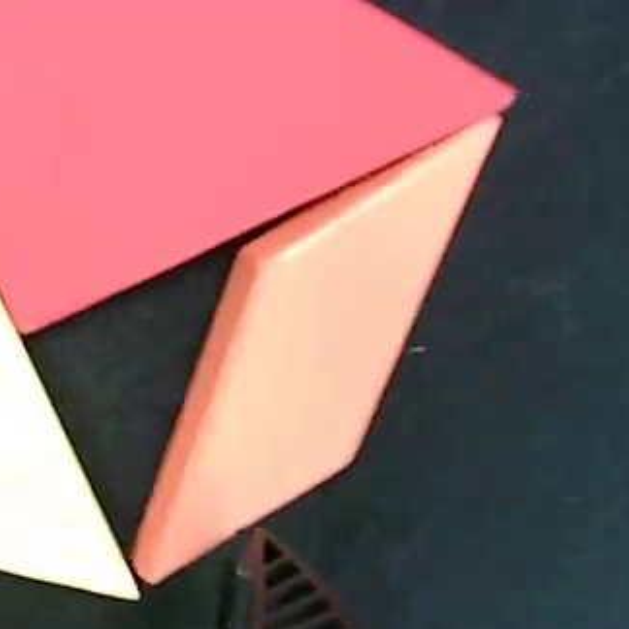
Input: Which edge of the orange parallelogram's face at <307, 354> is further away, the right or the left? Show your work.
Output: Normal (right, down, forward): x=0.54, y=0.36, z=-0.76
Result: Right
